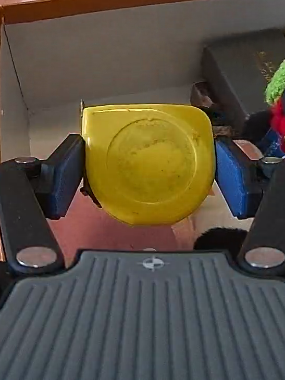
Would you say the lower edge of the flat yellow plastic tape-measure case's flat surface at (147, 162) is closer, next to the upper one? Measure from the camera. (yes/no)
Yes
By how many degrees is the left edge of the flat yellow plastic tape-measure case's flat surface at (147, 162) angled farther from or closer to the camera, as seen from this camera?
Farther by 1°
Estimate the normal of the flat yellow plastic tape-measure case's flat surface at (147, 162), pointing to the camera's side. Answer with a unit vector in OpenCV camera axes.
[-0.02, -0.10, -0.99]
